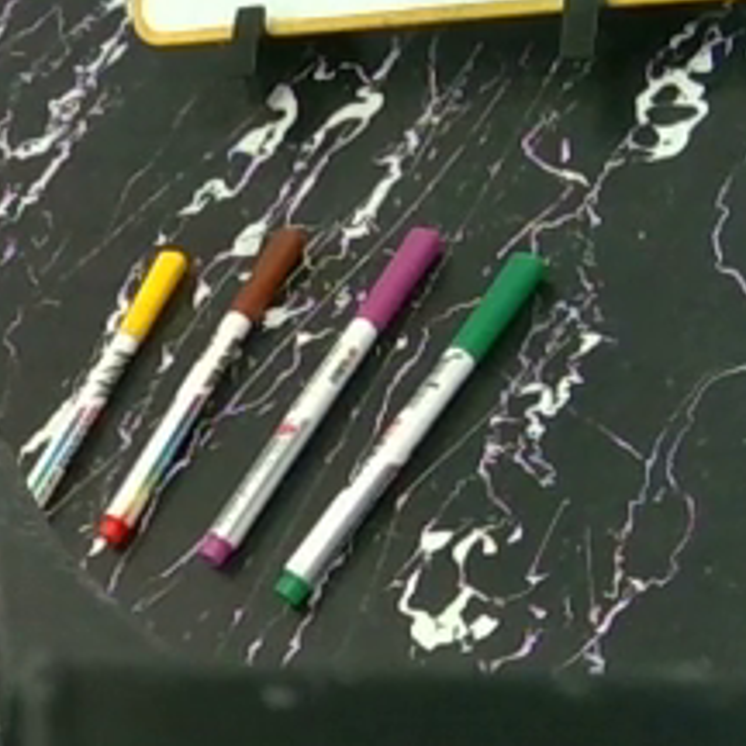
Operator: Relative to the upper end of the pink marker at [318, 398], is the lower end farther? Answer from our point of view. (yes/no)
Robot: no
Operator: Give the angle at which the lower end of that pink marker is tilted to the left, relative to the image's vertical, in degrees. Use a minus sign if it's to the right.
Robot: 34
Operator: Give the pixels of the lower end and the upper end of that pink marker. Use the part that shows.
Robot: [207, 562] and [431, 230]
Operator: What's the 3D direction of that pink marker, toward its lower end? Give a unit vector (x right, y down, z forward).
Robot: [-0.50, 0.78, -0.37]
